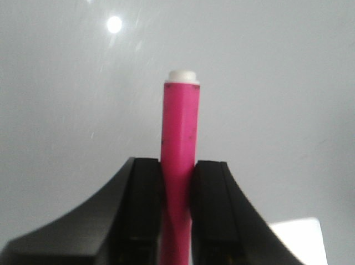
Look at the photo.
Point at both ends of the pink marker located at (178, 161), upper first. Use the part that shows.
(180, 70) and (176, 264)
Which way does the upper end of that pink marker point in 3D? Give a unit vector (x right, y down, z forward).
(0.02, -0.99, -0.15)
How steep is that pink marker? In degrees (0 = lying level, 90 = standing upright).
10 deg
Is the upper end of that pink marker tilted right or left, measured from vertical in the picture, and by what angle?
1 deg right
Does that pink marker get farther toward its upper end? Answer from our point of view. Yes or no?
no
